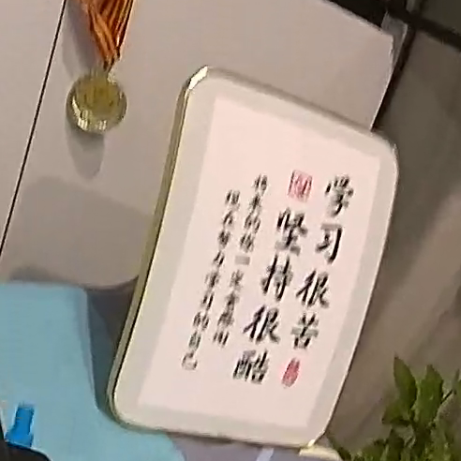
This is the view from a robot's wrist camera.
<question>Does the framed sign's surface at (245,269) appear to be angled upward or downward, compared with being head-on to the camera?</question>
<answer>down</answer>
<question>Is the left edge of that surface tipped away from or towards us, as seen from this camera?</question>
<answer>towards</answer>
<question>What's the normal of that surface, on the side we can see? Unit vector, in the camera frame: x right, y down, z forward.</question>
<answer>x=0.44, y=0.11, z=-0.89</answer>
